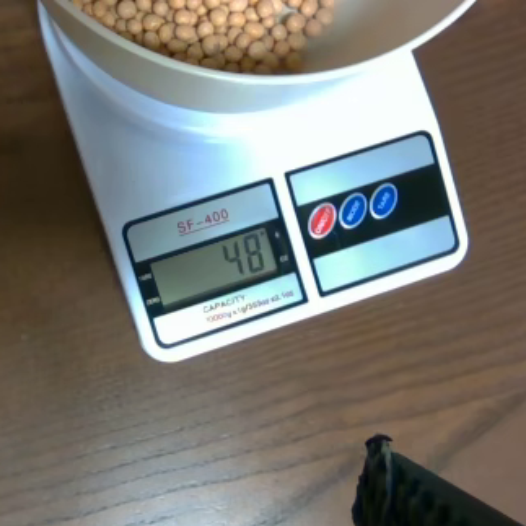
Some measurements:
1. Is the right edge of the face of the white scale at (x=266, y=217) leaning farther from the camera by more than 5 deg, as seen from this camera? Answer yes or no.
yes
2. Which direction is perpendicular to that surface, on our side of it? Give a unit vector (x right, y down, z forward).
x=0.31, y=-0.03, z=-0.95
